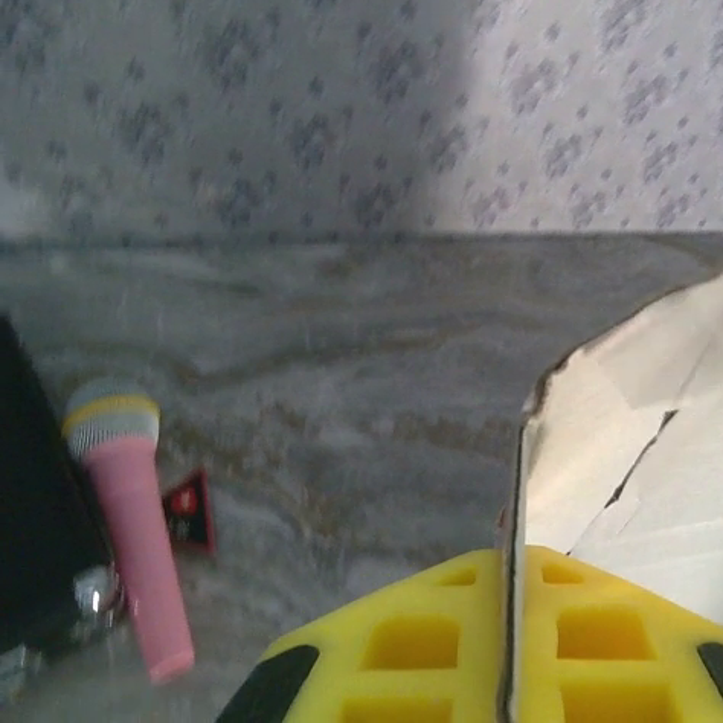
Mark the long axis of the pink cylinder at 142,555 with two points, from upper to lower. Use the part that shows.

112,440 and 174,677

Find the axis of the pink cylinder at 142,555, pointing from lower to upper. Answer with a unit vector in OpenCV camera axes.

[-0.37, -0.82, 0.44]

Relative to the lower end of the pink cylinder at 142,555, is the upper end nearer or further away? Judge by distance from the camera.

further away

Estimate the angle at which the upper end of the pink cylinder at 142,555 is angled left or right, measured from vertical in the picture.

15° left

